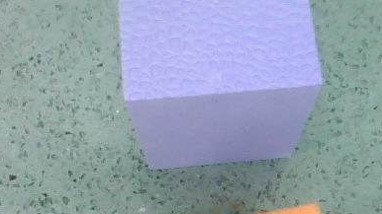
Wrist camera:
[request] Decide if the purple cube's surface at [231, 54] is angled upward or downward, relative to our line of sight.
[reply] Up
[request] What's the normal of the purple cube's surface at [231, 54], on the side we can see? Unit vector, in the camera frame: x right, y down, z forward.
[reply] [-0.05, -0.47, -0.88]
